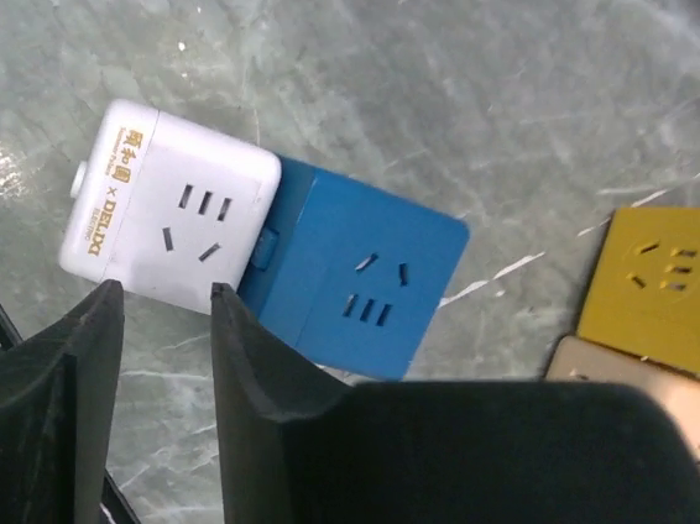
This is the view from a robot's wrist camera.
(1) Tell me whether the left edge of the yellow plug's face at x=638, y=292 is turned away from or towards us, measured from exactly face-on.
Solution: Away from us.
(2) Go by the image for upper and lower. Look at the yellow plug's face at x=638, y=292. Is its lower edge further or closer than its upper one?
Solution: Closer.
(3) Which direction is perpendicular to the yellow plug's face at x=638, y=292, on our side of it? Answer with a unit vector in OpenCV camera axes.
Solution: [-0.88, -0.27, -0.39]
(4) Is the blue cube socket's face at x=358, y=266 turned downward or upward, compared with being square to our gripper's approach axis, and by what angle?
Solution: 37 degrees upward.
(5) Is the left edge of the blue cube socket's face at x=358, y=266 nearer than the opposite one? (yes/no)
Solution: Yes.
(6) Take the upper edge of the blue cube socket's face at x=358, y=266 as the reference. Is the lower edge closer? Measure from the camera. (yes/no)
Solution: No.
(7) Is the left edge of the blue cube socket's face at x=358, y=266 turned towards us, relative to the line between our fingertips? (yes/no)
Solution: Yes.
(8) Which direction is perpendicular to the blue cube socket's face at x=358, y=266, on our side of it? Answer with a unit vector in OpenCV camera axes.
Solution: [0.43, 0.29, -0.85]
